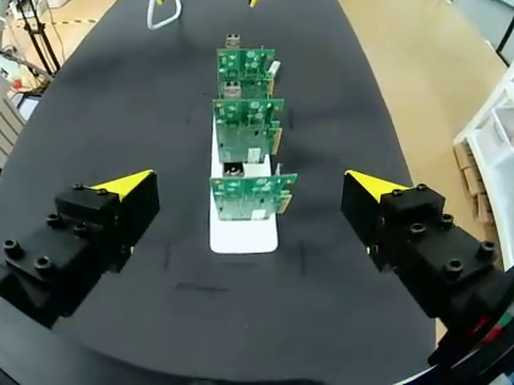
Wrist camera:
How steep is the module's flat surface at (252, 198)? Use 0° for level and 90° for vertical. 90 deg.
